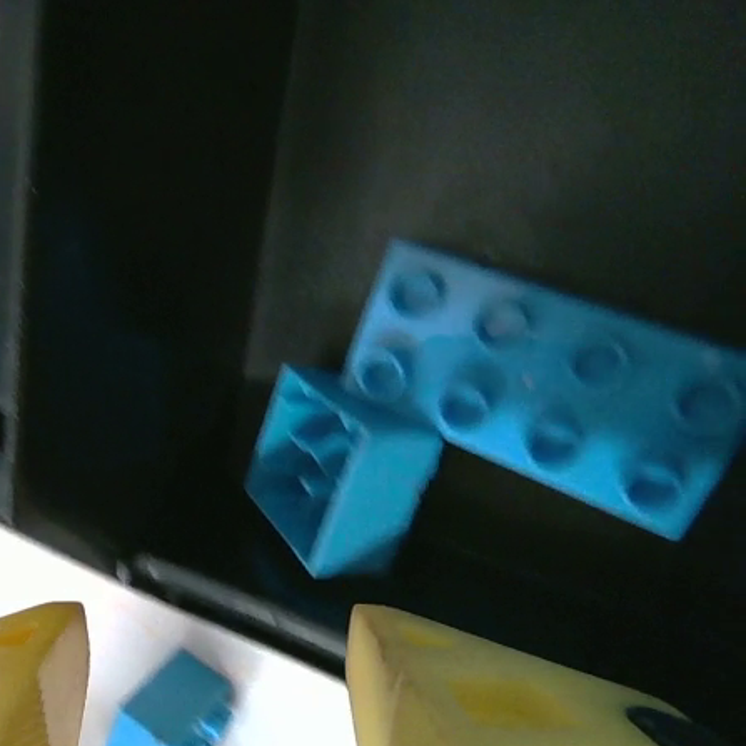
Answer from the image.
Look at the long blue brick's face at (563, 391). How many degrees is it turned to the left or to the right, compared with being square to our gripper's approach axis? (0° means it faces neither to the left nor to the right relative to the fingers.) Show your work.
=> Normal (right, down, forward): [-0.27, 0.15, -0.95]
Fingers: [-0.21, -0.41, 0.89]
Result: Left by 30 degrees.
